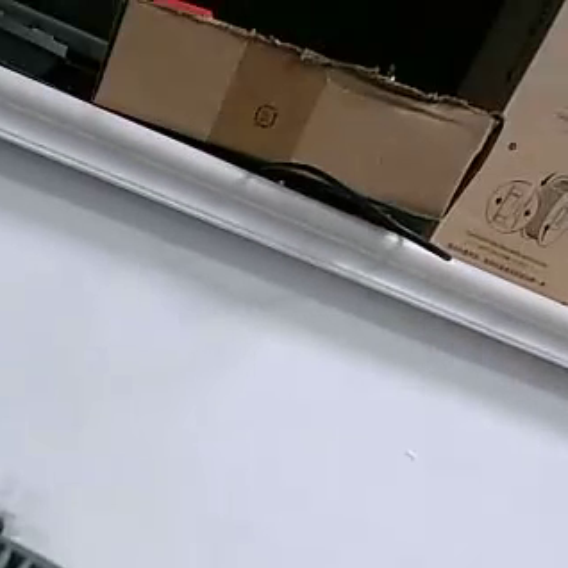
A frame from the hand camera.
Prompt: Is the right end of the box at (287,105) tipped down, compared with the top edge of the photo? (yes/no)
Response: Yes.

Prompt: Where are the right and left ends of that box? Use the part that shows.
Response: (475,171) and (111,44)

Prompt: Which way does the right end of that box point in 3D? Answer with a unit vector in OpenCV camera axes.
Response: x=0.91, y=0.37, z=0.16

